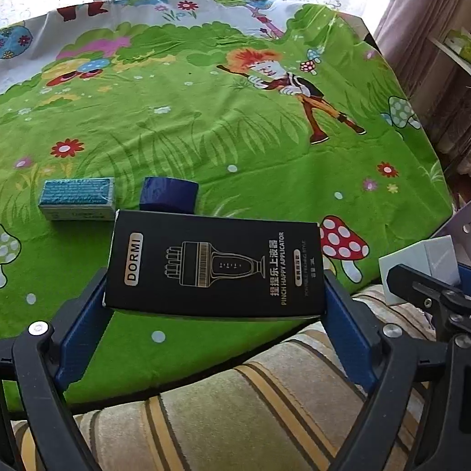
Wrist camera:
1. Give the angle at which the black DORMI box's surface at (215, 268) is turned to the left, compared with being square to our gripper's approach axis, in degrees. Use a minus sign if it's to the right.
-7
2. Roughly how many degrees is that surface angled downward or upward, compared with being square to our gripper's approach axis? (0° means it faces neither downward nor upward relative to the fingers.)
Up by 44°.
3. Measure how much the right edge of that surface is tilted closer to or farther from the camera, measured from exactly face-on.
Farther by 7°.
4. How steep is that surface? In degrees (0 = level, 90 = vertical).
8°.
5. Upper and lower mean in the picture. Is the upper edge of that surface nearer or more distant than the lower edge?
More distant.
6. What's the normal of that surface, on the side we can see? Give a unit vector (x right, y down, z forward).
[0.18, -0.34, -0.92]
